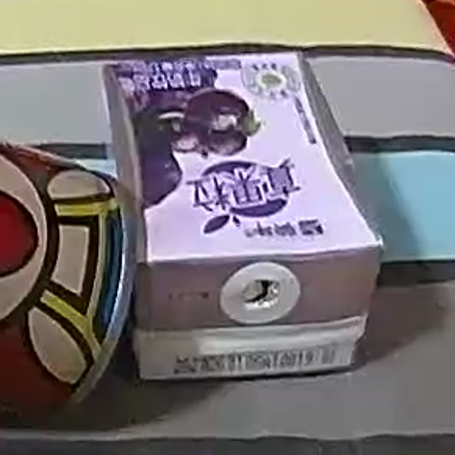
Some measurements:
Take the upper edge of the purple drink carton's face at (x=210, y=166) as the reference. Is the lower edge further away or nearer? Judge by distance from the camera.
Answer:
Nearer
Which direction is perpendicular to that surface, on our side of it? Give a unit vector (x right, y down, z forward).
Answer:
(0.11, -0.75, -0.66)
